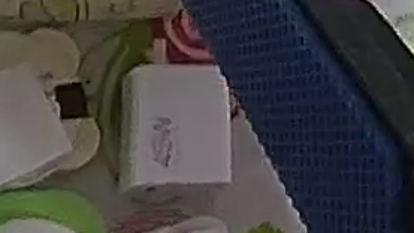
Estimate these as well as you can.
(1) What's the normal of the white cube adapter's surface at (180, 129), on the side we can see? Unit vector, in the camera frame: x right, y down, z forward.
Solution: (0.36, -0.29, -0.89)
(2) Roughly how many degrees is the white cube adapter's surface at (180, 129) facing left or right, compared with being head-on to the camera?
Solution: right by 21°
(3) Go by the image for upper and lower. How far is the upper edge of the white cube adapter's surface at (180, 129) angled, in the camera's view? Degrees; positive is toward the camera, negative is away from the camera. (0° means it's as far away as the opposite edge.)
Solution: -17
